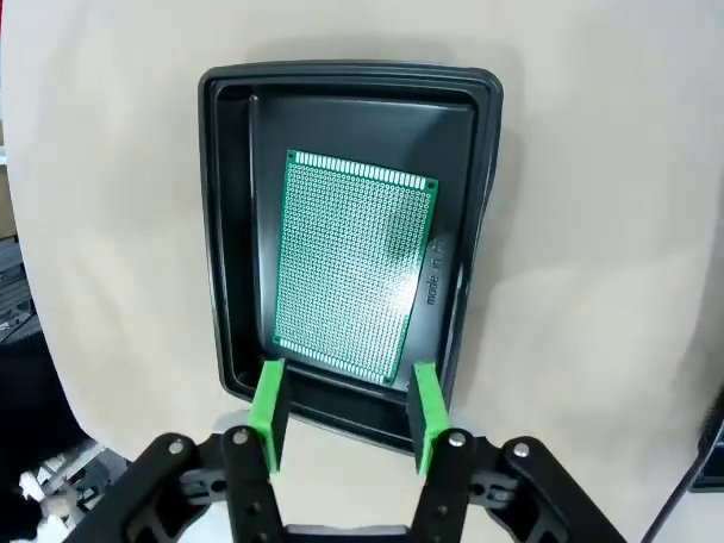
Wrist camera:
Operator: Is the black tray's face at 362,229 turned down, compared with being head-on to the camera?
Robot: Yes.
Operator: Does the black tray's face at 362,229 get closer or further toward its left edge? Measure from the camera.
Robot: Further.
